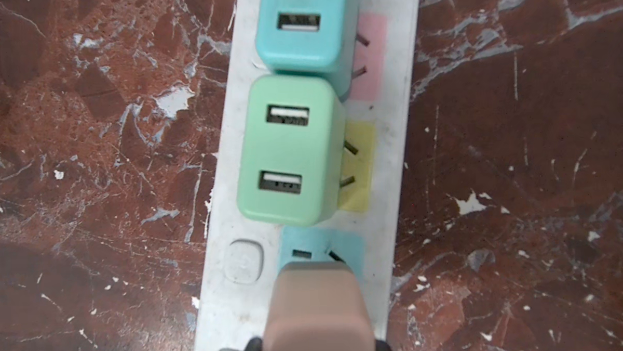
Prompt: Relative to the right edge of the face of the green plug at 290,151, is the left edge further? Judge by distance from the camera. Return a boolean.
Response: true

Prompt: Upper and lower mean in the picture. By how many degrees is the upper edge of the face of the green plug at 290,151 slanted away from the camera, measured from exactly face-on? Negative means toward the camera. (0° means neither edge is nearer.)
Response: 4

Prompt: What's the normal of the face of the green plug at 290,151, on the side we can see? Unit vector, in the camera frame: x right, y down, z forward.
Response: [-0.16, -0.01, -0.99]

